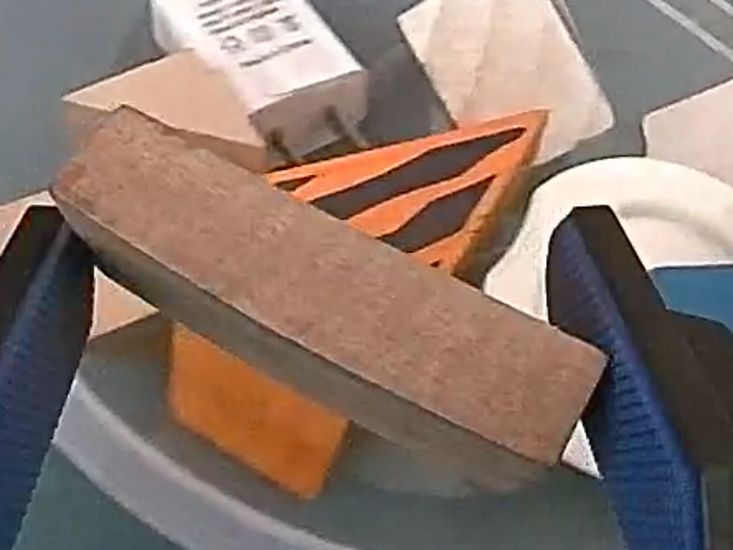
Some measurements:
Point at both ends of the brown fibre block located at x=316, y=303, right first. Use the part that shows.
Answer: x=569, y=438 and x=71, y=154
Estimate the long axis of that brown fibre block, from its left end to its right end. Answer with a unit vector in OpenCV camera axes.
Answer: x=0.86, y=0.49, z=-0.13
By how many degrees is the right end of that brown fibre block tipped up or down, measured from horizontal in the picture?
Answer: 30 degrees down
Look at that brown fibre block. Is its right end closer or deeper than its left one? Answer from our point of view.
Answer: closer
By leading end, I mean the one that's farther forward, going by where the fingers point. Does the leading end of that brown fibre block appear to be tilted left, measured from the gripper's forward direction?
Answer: yes
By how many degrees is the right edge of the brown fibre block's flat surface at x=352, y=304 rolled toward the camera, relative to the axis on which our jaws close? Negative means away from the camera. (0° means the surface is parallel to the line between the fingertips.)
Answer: 2
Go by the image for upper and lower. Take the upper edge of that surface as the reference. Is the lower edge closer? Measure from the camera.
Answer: yes
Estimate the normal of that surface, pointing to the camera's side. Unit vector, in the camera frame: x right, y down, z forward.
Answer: x=0.02, y=-0.32, z=-0.95
